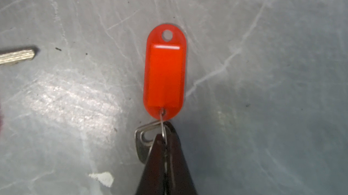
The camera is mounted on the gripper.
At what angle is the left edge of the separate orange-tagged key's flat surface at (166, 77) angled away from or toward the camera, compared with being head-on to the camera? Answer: 1 deg toward
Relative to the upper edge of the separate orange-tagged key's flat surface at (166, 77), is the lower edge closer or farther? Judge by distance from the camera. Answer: farther
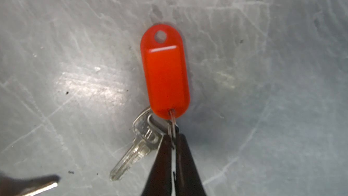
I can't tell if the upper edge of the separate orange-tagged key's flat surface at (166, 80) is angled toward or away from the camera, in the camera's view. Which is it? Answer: toward
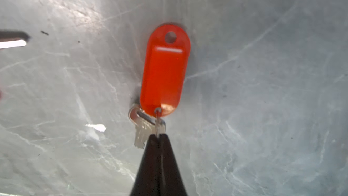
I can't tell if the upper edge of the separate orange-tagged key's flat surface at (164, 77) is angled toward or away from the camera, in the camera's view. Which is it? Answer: toward
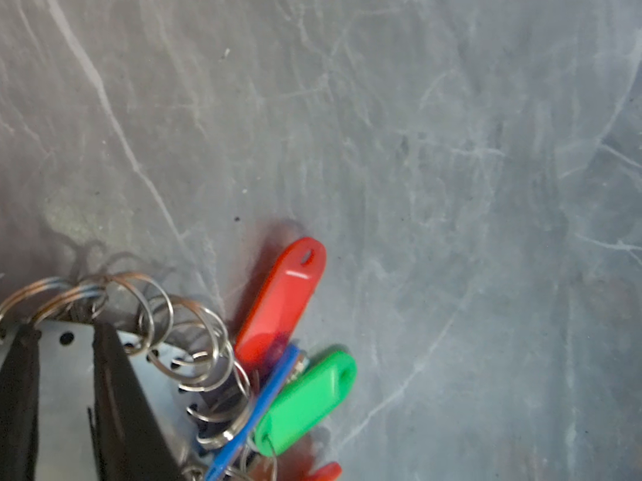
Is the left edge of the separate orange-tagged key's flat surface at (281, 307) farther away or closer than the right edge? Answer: closer
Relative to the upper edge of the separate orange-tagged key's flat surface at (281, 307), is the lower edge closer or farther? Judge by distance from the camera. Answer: farther
